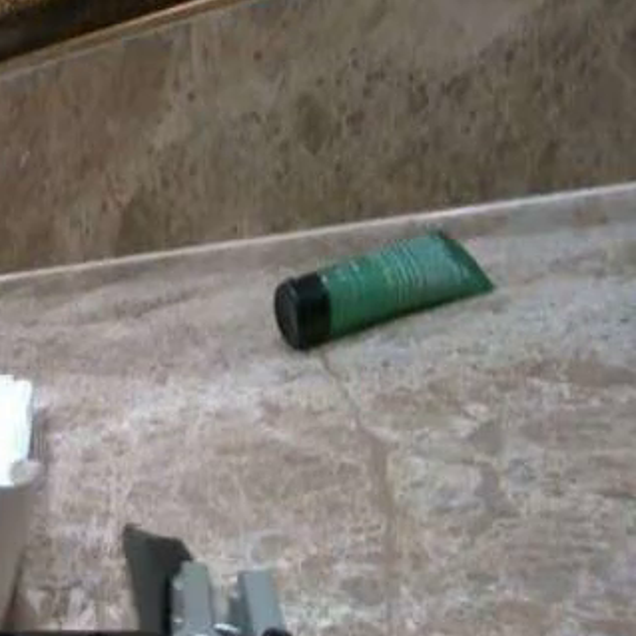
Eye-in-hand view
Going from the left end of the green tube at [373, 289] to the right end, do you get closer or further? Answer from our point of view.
further

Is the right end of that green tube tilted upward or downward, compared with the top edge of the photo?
up

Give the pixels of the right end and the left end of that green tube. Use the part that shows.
[485, 253] and [275, 320]

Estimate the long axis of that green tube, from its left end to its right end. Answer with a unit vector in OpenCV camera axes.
[0.86, -0.22, 0.46]

